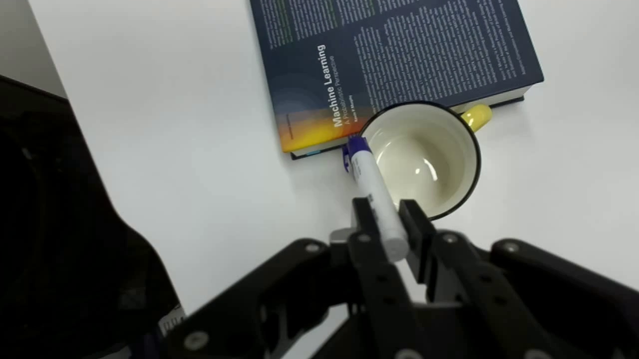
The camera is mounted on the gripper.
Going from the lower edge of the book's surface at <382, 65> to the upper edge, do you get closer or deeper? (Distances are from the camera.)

deeper

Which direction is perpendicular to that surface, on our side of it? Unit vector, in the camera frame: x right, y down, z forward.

(-0.21, -0.11, -0.97)

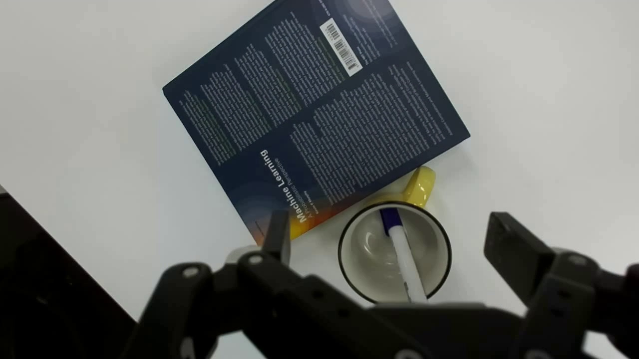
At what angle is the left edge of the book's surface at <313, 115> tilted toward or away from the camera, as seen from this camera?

away from the camera by 12°

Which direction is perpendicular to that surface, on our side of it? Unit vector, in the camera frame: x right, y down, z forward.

(-0.20, 0.13, -0.97)

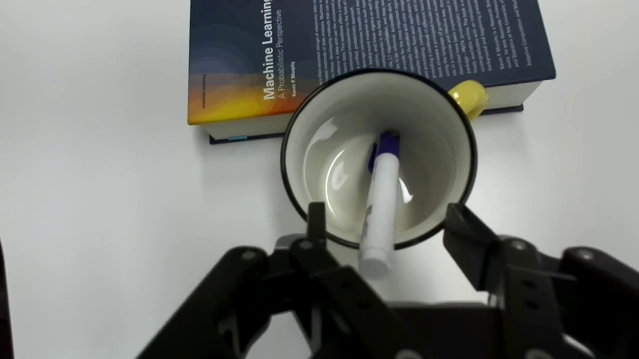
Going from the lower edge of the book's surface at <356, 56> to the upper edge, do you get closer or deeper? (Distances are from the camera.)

deeper

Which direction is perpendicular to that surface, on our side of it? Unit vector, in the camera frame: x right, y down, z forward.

(-0.15, -0.24, -0.96)

